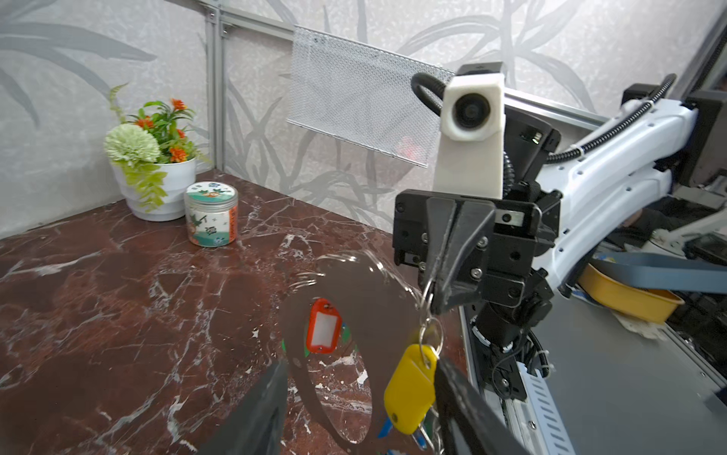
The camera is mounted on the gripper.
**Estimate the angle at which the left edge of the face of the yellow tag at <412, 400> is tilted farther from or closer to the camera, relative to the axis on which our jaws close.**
32 degrees farther from the camera

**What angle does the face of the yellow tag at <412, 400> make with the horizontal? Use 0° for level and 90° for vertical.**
76 degrees

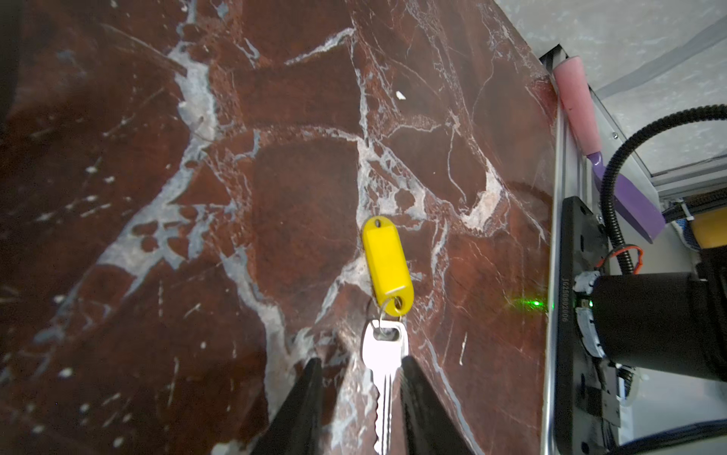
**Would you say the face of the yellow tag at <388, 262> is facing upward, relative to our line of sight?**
yep

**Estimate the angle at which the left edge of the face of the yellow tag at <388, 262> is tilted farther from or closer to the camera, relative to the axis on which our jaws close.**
25 degrees closer to the camera

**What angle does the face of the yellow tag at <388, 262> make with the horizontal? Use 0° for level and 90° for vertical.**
5 degrees

